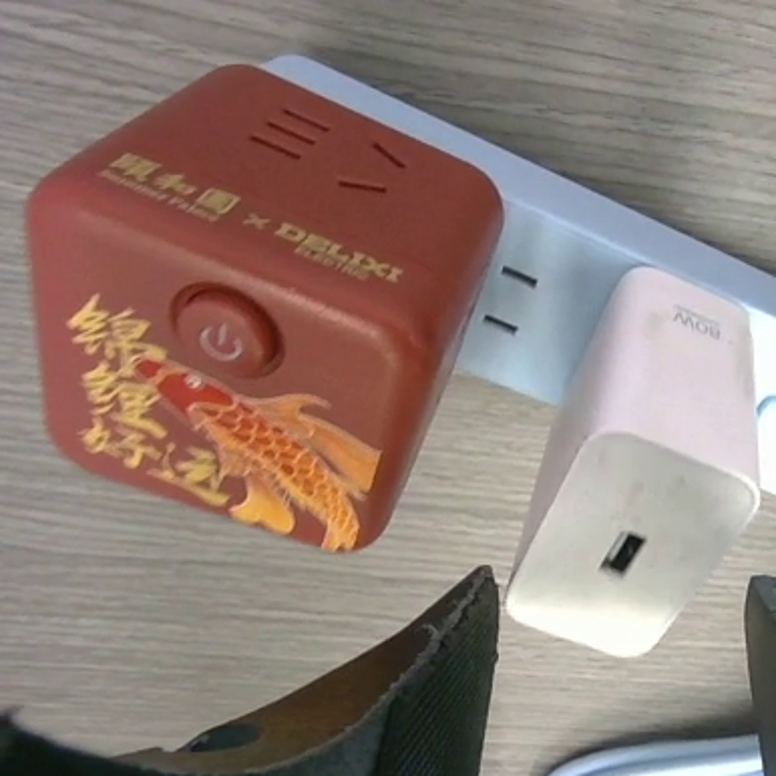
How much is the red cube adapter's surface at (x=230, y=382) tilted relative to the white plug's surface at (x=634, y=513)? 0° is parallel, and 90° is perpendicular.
2 degrees
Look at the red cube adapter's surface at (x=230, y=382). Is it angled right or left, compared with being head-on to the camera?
left
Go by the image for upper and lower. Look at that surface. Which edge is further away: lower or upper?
lower
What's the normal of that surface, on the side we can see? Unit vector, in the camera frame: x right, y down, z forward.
x=-0.29, y=0.51, z=-0.81
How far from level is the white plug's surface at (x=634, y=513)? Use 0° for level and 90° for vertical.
12 degrees
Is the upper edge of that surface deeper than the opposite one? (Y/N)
N
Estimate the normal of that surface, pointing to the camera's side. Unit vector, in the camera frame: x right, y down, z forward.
x=-0.30, y=0.48, z=-0.82
